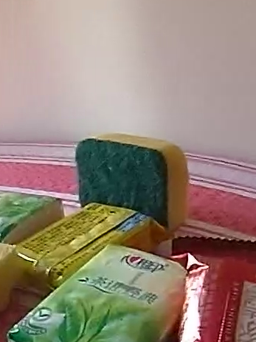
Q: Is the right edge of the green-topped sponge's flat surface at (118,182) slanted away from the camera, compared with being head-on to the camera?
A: No.
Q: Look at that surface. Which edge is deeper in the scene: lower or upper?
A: Lower.
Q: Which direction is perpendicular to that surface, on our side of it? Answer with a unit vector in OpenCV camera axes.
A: [-0.62, 0.15, -0.77]
